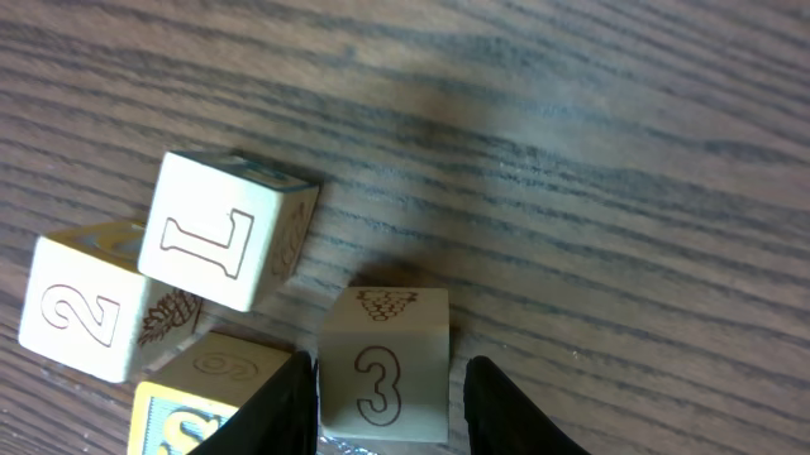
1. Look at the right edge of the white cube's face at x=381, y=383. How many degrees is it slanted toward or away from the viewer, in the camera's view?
toward by 5 degrees
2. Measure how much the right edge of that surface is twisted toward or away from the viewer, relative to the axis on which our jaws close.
toward by 2 degrees
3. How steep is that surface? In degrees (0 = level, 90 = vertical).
8 degrees
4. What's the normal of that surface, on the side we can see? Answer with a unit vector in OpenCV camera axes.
[-0.02, 0.02, -1.00]
